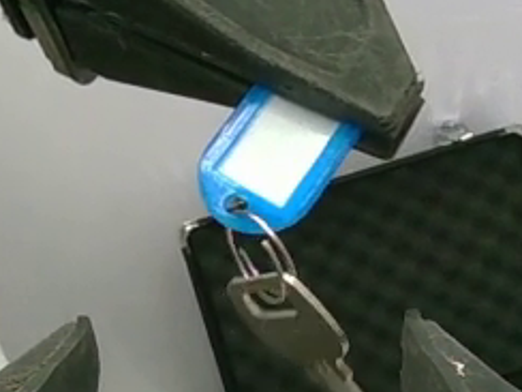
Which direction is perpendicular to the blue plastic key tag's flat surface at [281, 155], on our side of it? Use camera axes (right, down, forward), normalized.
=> [-0.07, -0.42, -0.90]
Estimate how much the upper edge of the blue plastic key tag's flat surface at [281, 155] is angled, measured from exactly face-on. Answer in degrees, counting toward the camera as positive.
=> -28
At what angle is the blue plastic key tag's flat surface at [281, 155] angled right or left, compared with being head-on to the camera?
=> Left by 3 degrees
